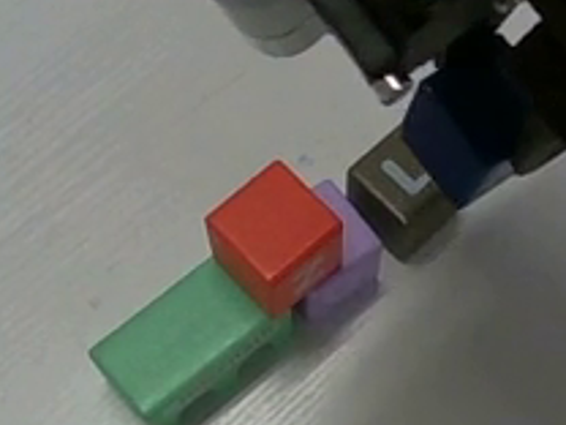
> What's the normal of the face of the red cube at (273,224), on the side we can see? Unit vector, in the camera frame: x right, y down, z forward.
[-0.07, -0.38, -0.92]
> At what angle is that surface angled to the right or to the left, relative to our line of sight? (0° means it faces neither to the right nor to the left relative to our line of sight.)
Left by 5°.
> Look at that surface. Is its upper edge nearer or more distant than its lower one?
More distant.
